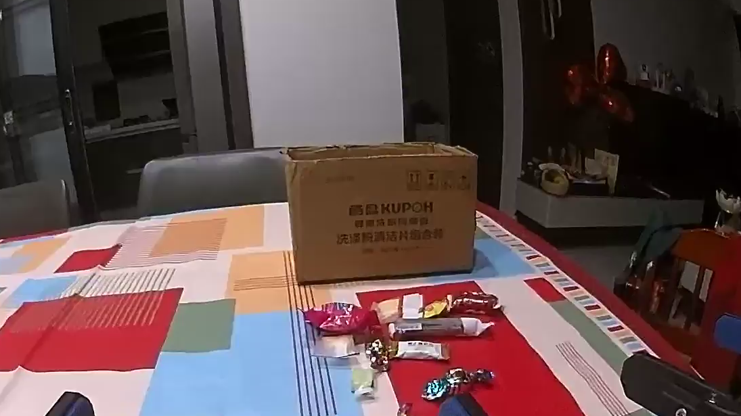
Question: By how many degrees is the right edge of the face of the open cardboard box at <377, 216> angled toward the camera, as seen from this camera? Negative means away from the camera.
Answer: -13

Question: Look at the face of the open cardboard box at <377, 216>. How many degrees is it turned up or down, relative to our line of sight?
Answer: Down by 17°

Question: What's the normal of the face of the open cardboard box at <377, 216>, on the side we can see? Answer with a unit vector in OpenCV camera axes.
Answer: (0.20, 0.27, -0.94)

